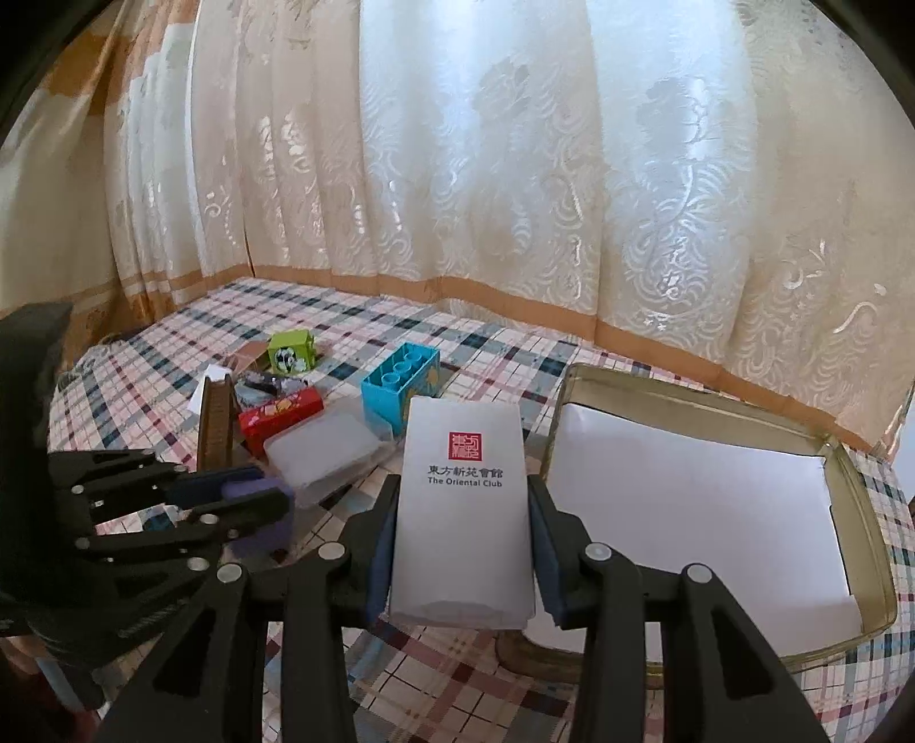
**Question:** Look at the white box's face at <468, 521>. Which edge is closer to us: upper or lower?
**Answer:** Lower.

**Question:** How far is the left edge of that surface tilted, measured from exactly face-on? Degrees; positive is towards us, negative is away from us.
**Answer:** 5

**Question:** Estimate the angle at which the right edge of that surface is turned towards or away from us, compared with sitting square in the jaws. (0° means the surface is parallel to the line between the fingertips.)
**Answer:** Away by 3 deg.

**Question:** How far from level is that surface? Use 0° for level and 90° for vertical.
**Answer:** 13 deg.

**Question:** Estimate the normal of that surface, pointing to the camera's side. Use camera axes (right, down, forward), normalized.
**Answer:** x=0.06, y=-0.67, z=-0.74

